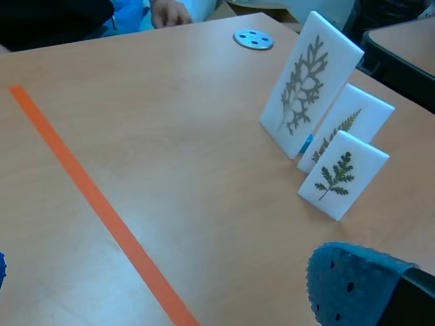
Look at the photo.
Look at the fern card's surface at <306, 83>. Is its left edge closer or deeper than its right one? Deeper
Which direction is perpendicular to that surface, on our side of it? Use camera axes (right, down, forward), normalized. (-0.82, 0.04, -0.57)
